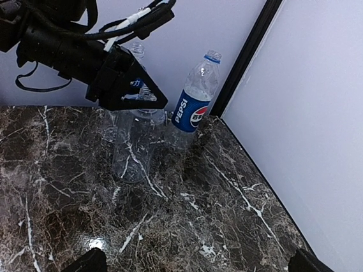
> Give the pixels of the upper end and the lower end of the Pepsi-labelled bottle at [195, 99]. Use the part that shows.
[216, 52] and [175, 147]
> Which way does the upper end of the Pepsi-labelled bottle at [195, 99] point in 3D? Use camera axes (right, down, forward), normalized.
(0.33, -0.80, -0.50)
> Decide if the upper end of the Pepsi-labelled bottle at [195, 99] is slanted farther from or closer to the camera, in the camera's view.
Closer to the camera
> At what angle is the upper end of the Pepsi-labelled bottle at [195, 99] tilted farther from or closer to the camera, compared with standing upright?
4° farther from the camera
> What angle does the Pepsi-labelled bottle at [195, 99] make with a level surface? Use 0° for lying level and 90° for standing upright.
86°
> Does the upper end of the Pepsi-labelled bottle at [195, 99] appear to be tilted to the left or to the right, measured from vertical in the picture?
To the right
